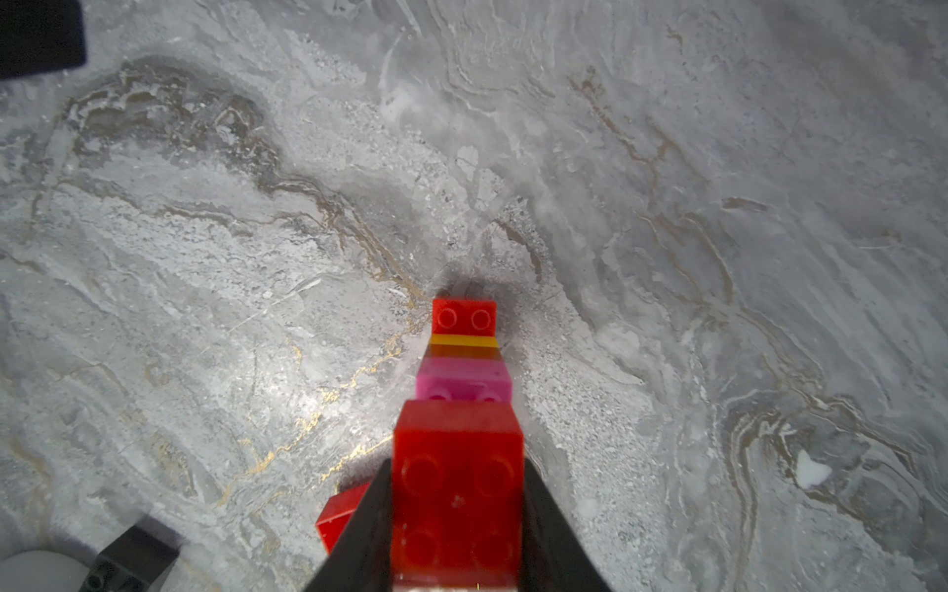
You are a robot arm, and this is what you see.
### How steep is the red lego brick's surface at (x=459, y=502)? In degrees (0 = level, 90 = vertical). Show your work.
Normal (right, down, forward): (0.02, -0.09, -1.00)
Up: (0.04, 0.10, -0.99)
Result: 11 deg.

